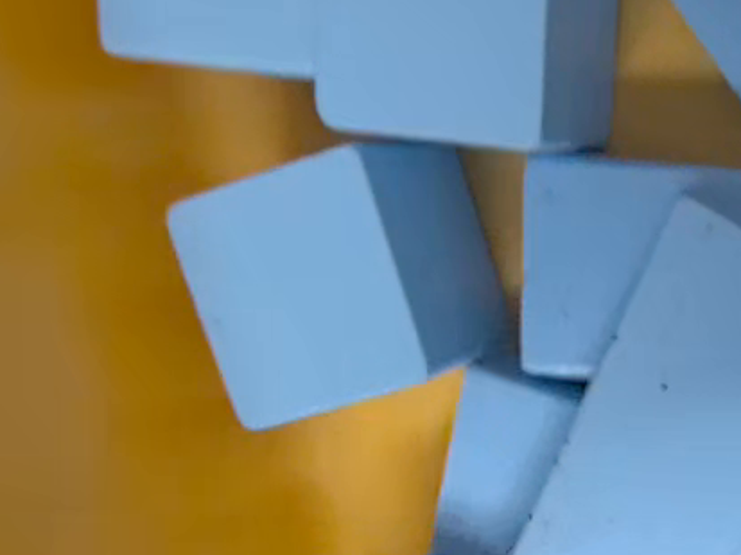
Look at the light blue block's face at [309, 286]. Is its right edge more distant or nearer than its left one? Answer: nearer
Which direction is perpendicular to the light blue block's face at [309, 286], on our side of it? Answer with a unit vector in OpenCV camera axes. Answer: (-0.43, 0.13, -0.89)
